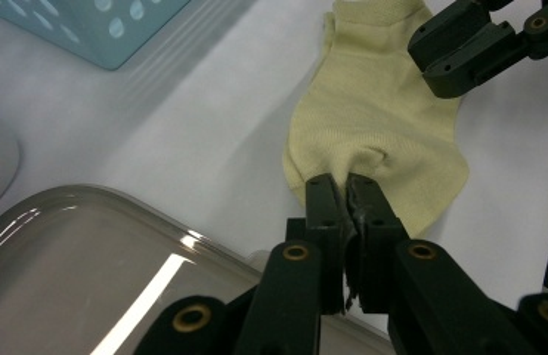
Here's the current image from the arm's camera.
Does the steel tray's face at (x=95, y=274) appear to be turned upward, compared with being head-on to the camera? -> Yes
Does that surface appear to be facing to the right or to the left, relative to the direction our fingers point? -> Right
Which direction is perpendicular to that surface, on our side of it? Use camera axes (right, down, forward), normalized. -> (0.04, -0.38, -0.92)
